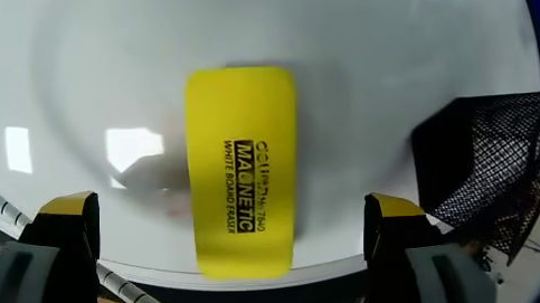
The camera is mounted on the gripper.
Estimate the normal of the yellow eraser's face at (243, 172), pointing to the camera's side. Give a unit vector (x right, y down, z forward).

[0.12, 0.17, -0.98]

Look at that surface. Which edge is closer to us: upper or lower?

The upper edge.

